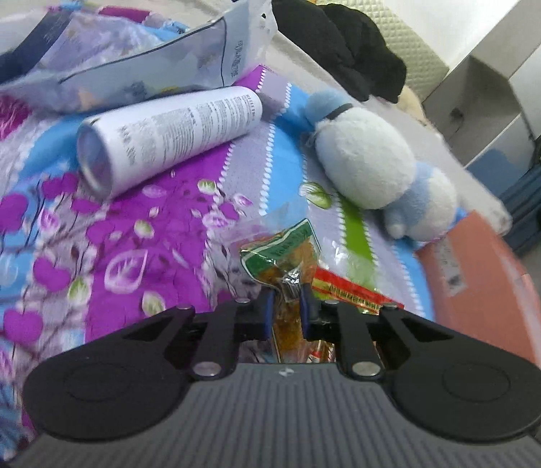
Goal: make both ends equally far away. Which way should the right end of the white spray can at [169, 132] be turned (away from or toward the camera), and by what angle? turn it toward the camera by 47 degrees
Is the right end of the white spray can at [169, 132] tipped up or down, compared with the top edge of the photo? up
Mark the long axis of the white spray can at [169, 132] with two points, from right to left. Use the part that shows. [261, 105] and [80, 168]
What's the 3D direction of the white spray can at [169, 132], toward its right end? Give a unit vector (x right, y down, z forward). [0.45, -0.50, 0.74]
